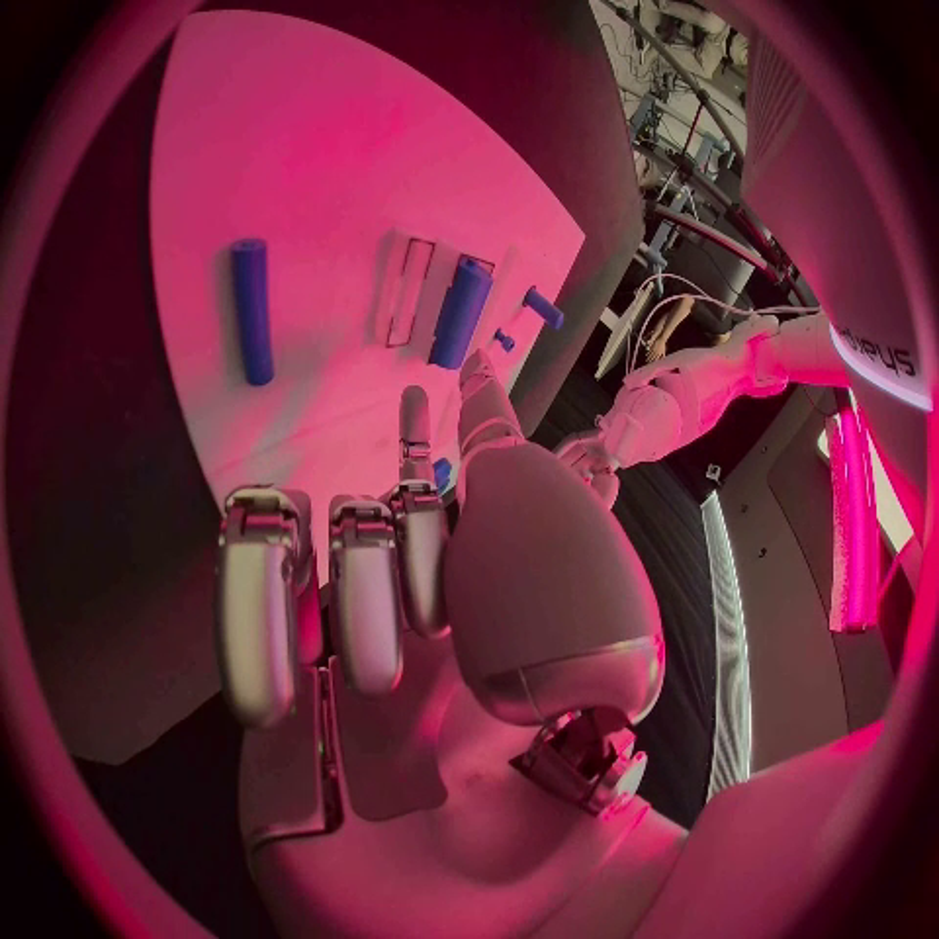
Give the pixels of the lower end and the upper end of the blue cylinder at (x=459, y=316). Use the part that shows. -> (x=441, y=367) and (x=479, y=265)
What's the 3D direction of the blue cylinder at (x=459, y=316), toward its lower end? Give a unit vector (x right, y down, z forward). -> x=-0.41, y=0.60, z=0.68
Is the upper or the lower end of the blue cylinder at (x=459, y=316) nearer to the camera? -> The upper end
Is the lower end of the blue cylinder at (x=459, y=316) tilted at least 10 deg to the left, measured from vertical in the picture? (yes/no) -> Yes
